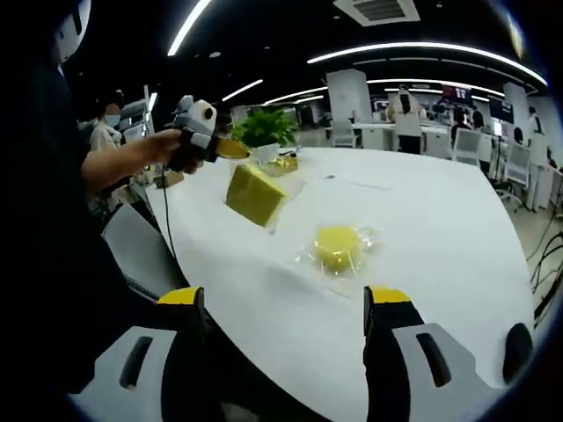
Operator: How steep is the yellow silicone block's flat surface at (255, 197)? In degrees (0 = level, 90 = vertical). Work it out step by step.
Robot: Normal (right, down, forward): [-0.33, 0.06, -0.94]
Up: [-0.19, -0.87, -0.45]
Result: 65 deg
